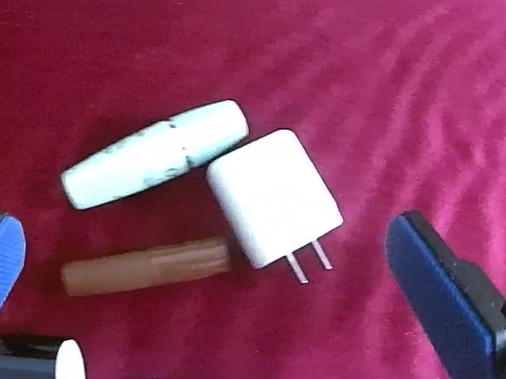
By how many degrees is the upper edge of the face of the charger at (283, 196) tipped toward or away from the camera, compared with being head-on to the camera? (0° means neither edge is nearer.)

away from the camera by 10 degrees

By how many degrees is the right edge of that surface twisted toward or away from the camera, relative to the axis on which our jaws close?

toward the camera by 4 degrees

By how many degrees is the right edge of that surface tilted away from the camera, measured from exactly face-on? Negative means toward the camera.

6

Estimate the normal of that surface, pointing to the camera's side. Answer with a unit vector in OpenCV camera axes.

(0.03, -0.20, -0.98)

